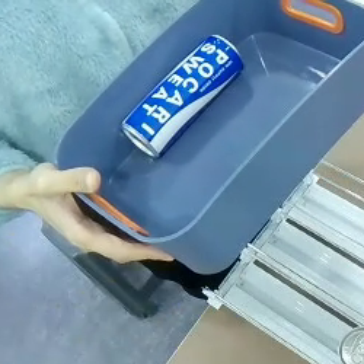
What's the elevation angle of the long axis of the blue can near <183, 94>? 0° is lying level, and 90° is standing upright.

1 deg.

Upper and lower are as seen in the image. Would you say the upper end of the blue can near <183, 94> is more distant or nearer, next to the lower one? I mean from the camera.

More distant.

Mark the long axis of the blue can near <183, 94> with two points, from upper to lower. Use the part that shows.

<232, 44> and <137, 146>

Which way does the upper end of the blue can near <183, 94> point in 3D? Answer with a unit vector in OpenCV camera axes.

[0.62, -0.77, 0.17]

